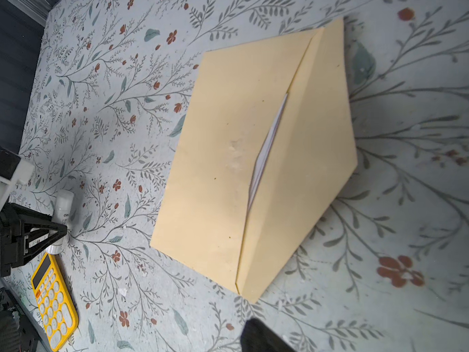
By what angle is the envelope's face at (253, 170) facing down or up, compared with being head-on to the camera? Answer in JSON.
{"direction": "up", "degrees": 15}
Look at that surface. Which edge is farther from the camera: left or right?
Left
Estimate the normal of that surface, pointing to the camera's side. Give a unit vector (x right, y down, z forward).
(-0.34, -0.24, -0.91)
